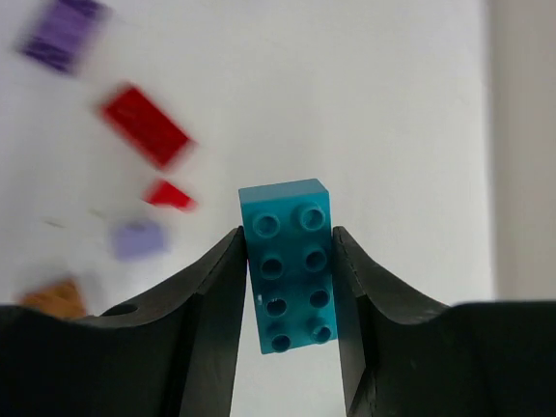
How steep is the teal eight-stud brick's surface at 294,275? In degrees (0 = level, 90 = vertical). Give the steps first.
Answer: Normal (right, down, forward): x=0.13, y=0.30, z=-0.95
Up: x=0.48, y=-0.08, z=-0.87
Result: 30°
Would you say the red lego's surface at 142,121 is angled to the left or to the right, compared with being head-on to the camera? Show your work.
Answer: Normal (right, down, forward): x=0.47, y=-0.07, z=-0.88
Result: right
